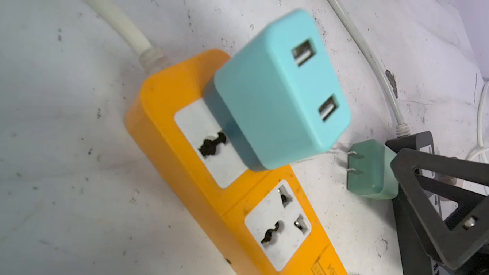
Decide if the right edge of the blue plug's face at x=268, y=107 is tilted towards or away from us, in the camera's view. Towards
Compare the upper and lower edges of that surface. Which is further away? Lower
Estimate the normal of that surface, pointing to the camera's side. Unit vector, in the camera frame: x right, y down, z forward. (-0.59, 0.49, -0.65)
